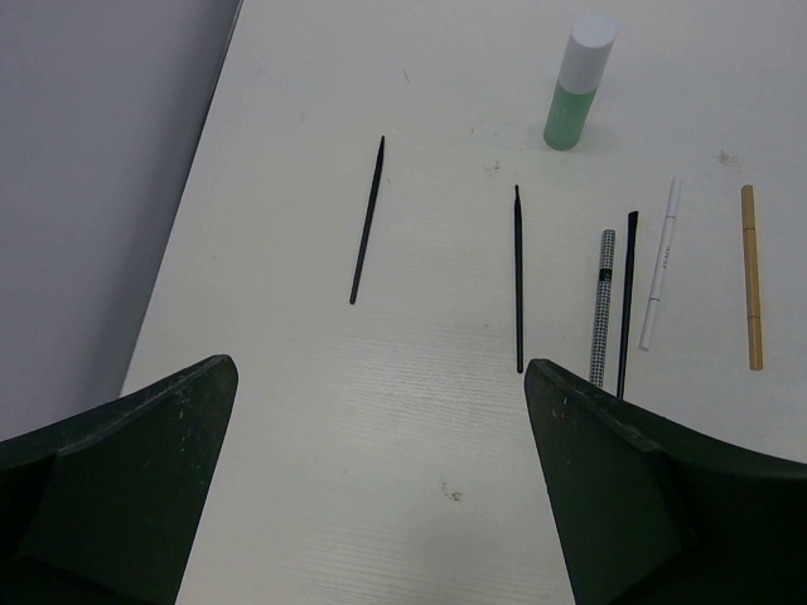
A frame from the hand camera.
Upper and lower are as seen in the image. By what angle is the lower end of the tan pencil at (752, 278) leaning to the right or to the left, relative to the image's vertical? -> 3° to the right
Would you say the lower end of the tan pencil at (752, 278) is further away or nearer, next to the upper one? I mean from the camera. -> nearer
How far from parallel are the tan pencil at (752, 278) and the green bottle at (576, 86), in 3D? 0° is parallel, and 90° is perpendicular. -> 89°
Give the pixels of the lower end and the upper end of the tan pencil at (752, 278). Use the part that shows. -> (757, 370) and (746, 185)
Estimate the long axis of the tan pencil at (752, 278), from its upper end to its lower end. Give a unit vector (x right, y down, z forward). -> (-0.15, 0.95, -0.29)
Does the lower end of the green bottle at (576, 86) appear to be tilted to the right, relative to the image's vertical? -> no
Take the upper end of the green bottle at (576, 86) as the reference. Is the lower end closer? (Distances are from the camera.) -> no
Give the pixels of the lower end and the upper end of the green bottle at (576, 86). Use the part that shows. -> (557, 149) and (597, 14)
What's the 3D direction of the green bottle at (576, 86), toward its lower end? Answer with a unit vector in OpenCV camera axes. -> (0.10, 0.33, 0.94)
